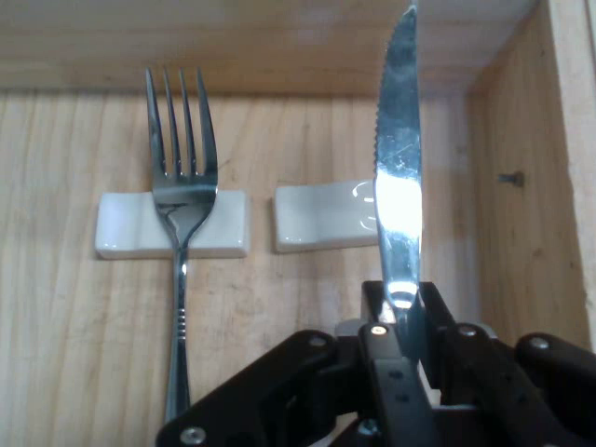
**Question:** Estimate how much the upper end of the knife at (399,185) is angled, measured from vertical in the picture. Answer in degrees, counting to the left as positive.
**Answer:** 1

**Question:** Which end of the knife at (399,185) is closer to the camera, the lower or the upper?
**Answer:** The lower end

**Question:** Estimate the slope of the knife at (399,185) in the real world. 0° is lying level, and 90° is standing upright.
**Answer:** 8 deg

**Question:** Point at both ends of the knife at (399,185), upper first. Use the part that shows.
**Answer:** (398,6) and (401,356)

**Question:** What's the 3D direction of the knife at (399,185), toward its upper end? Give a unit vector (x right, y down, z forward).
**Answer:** [0.02, -0.98, 0.18]

